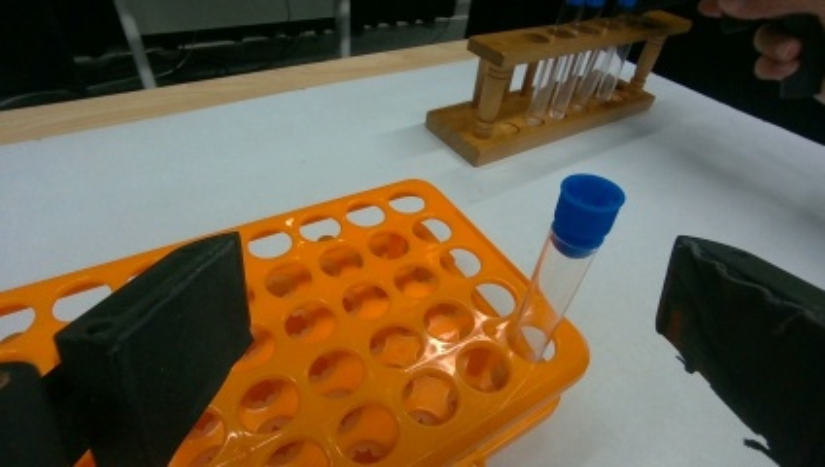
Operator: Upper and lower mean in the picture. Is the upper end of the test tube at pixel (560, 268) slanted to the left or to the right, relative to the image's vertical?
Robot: Right
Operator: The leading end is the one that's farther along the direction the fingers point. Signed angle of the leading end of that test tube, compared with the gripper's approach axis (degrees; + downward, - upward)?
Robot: 63
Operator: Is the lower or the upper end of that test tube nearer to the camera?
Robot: Upper
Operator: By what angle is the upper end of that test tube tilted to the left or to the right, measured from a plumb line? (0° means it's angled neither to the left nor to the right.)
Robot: Left by 2°
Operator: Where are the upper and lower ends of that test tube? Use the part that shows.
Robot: (601, 177) and (520, 356)
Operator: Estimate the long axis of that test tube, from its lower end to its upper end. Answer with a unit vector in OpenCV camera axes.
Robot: (0.05, -0.72, -0.69)
